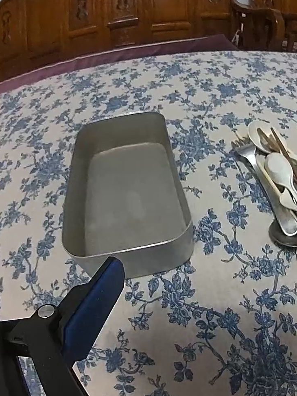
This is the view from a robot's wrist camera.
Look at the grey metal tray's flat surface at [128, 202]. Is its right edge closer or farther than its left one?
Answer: closer
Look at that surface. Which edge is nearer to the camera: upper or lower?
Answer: lower
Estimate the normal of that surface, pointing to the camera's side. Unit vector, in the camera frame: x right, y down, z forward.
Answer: (-0.15, -0.63, -0.76)
